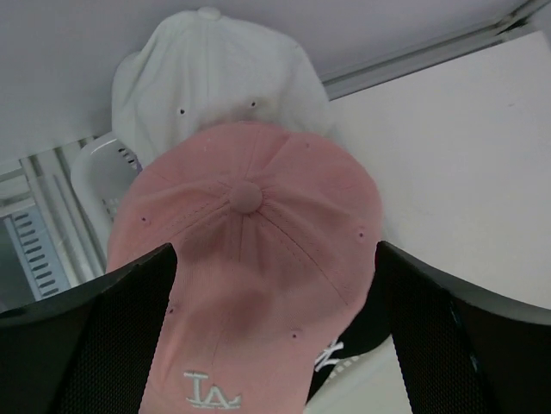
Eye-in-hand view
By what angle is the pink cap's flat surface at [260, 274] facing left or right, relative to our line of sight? 0 degrees.
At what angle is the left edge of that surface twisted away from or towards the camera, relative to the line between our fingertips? 3 degrees towards.
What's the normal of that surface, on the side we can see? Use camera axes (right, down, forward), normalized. (0.05, -0.11, -0.99)
